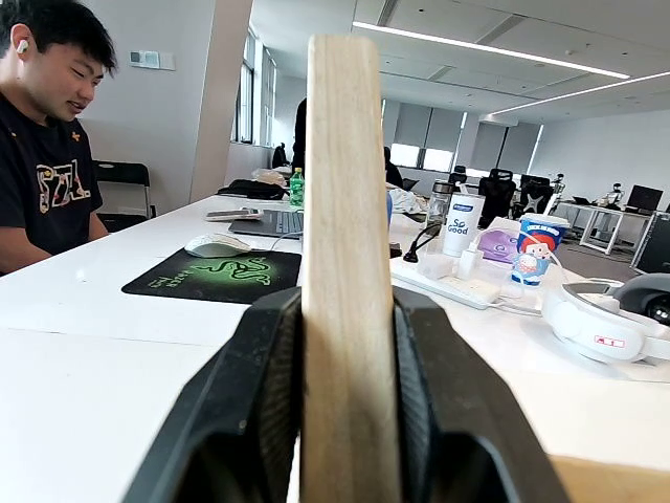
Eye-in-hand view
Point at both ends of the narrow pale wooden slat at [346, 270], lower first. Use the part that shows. [352, 502] and [340, 35]
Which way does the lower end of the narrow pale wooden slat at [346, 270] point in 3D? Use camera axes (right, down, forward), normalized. [0.01, 0.91, -0.41]
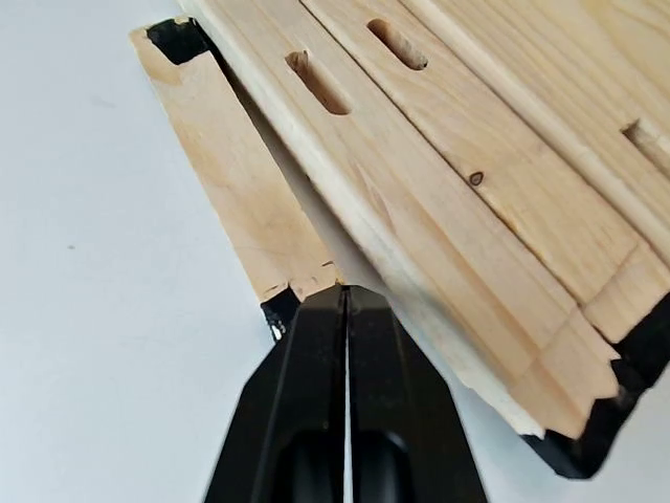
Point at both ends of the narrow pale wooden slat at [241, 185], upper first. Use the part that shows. [152, 22] and [305, 302]
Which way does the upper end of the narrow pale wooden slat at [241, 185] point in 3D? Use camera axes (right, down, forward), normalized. [-0.49, -0.80, 0.36]
